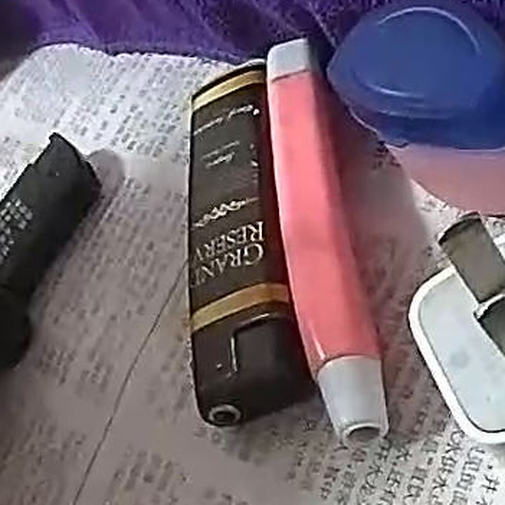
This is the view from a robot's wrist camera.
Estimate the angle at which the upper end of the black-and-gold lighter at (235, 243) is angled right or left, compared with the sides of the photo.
Left by 4 degrees.
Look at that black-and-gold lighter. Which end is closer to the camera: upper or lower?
Lower.
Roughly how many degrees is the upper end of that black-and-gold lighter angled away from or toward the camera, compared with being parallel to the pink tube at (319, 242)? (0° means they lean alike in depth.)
0 degrees.
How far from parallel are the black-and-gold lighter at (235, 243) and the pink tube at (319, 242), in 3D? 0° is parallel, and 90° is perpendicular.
2 degrees.
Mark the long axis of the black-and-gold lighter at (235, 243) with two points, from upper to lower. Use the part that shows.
(232, 60) and (255, 425)
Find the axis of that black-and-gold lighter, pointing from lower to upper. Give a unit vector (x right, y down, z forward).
(-0.06, -0.80, 0.60)
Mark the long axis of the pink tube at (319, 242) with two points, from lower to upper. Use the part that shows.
(364, 440) and (291, 40)
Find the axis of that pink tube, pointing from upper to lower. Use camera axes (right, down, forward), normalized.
(0.09, 0.79, -0.61)
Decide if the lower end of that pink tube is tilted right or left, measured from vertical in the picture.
Right.
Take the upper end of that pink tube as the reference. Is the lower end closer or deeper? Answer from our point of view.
Closer.
